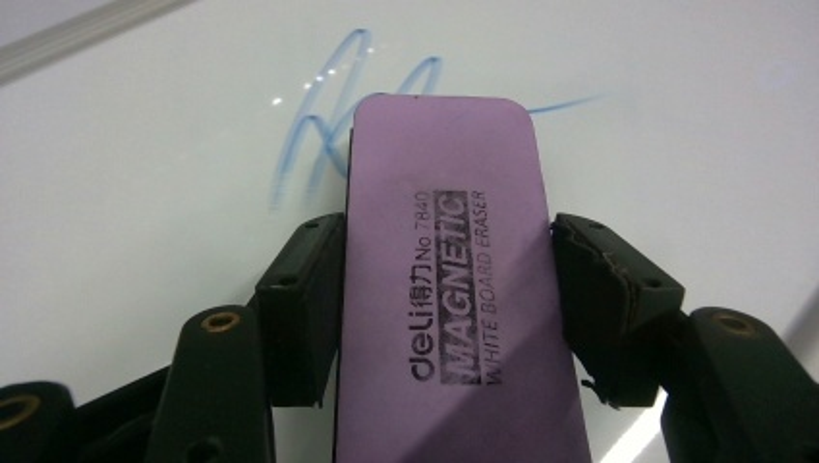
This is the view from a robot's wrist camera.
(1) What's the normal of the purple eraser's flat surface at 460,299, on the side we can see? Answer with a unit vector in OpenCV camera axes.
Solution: x=0.04, y=-0.42, z=-0.91
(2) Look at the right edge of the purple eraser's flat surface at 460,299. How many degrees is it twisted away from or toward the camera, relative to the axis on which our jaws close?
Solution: 2° away from the camera
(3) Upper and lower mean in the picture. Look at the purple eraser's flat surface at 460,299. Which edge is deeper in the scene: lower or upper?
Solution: the upper edge
